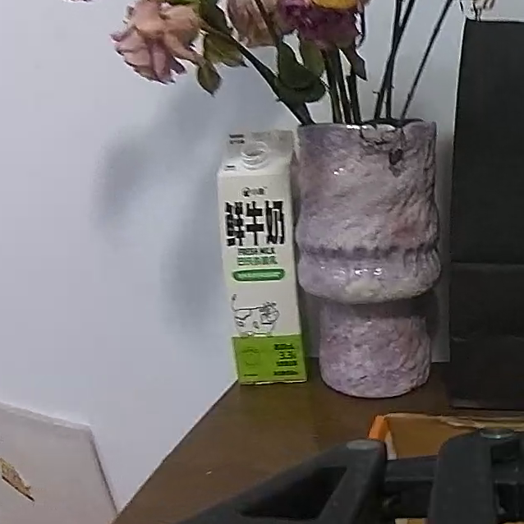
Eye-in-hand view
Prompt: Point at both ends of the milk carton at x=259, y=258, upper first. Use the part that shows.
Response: x=254, y=131 and x=275, y=384

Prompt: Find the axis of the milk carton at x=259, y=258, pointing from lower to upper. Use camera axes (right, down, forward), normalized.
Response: x=-0.09, y=-0.98, z=-0.19

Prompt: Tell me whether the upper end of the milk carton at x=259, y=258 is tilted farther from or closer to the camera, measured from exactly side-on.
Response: closer

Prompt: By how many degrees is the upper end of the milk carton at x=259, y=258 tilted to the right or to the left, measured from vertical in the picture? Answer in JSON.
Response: {"direction": "left", "degrees": 5}

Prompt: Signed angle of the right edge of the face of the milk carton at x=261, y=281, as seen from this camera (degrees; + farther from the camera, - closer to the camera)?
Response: -11

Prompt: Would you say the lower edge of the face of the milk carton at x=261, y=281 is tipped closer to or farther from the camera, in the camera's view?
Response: farther

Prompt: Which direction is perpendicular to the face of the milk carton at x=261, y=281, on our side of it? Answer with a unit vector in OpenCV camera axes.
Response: x=-0.19, y=0.21, z=-0.96

